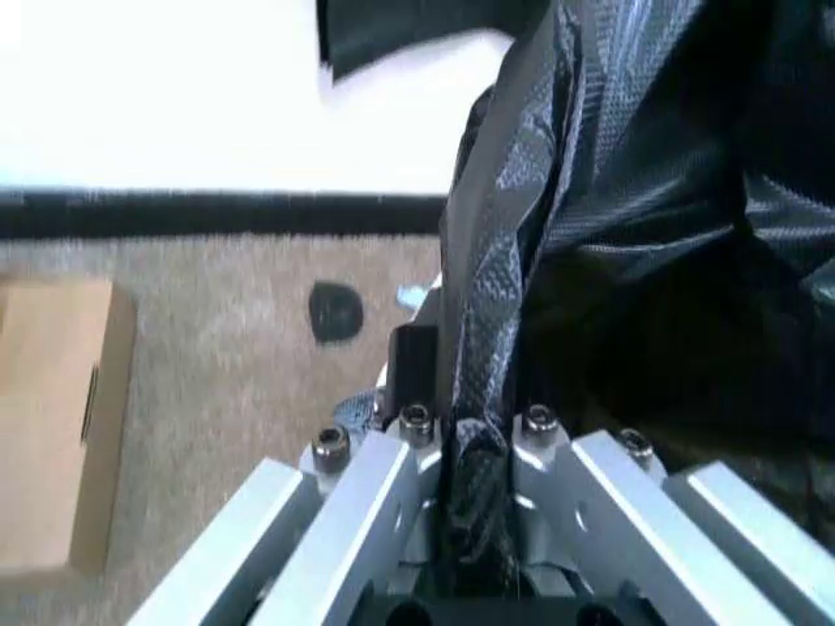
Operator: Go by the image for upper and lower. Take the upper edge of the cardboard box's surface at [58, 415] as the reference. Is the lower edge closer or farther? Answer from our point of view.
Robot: closer
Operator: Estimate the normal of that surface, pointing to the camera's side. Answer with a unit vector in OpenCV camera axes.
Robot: (0.26, -0.51, -0.82)
